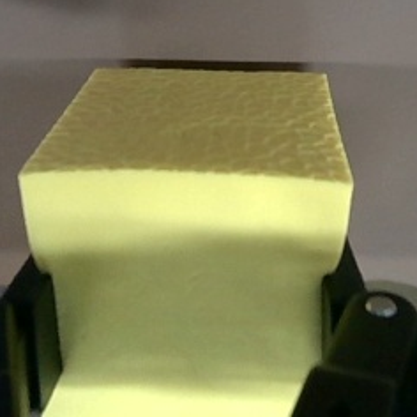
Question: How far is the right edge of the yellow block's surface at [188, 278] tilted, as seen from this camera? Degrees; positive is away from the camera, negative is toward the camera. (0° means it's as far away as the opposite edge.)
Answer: -5

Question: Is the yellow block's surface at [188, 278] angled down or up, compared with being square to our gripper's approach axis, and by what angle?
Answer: down by 7°

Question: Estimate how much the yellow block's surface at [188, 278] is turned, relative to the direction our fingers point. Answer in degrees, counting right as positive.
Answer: -1

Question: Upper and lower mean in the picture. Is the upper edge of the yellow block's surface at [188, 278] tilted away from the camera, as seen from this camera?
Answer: no

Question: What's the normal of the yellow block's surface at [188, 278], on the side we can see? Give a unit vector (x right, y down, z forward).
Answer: [-0.05, 0.52, -0.85]

